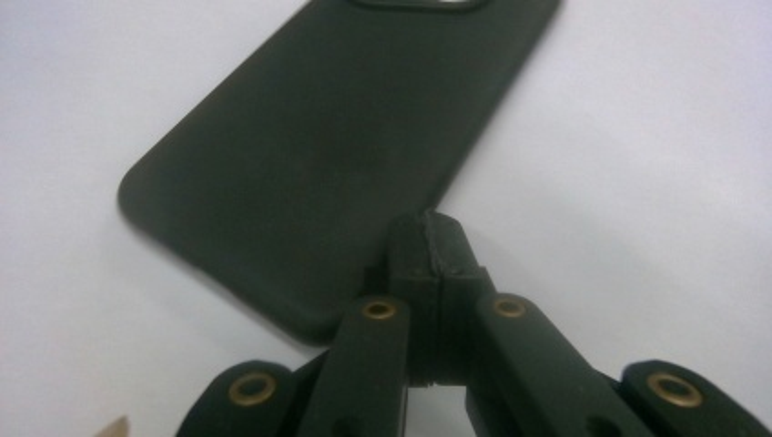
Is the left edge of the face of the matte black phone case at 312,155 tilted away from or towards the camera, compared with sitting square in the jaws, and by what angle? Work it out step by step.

Normal (right, down, forward): x=0.07, y=-0.40, z=-0.92
Line between the fingertips: x=1.00, y=0.01, z=0.01
Result: towards the camera by 3 degrees

